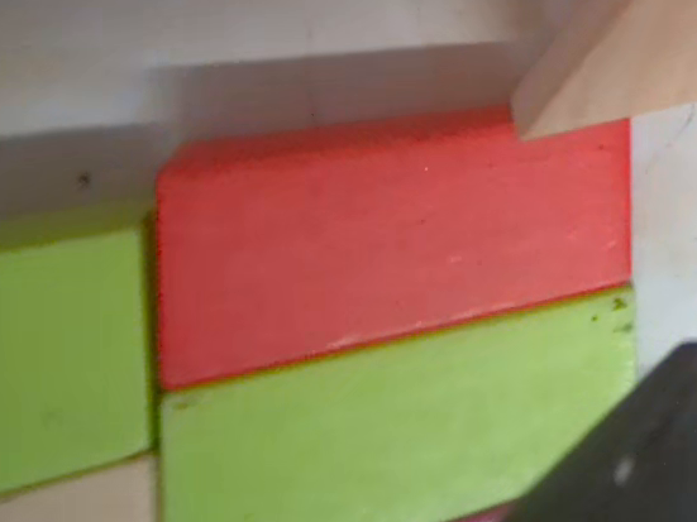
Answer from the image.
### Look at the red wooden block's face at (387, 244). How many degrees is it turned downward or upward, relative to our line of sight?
Down by 18°.

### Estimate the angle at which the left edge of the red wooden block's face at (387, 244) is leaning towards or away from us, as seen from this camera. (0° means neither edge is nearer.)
Away by 2°.

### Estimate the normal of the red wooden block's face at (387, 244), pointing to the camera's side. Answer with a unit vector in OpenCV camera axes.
x=-0.06, y=0.33, z=-0.94

